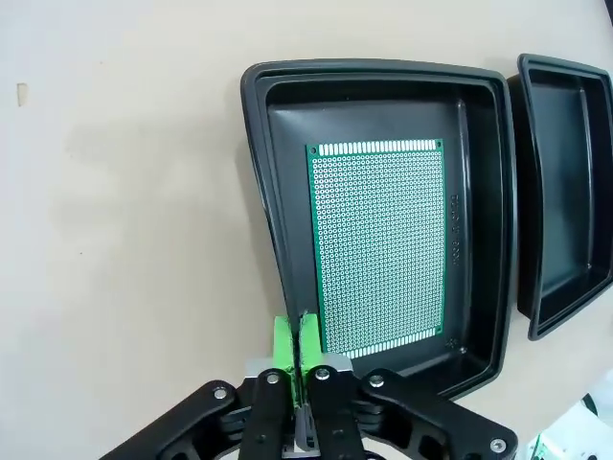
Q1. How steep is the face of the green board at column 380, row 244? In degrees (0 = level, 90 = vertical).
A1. 1 degree

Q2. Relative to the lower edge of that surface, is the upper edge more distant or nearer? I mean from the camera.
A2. nearer

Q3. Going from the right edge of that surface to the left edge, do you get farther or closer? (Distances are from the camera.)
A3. closer

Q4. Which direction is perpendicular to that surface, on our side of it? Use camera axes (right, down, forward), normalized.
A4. (0.24, 0.17, -0.95)

